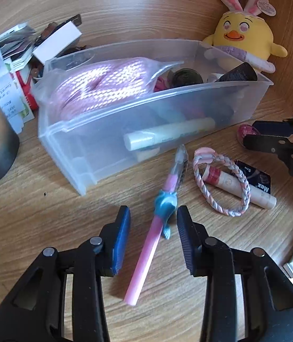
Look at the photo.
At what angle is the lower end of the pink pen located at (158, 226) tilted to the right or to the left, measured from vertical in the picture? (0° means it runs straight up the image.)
to the left by 20°
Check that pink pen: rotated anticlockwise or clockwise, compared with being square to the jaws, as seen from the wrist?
clockwise
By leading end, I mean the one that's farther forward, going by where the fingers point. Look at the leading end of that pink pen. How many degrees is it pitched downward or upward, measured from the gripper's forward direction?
upward by 43°
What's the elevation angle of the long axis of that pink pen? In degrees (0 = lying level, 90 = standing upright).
1°
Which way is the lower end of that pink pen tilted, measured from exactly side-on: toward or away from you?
toward me
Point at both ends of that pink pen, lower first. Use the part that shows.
(127, 305) and (185, 145)
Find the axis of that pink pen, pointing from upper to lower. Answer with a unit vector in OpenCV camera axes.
(-0.36, 0.80, -0.48)
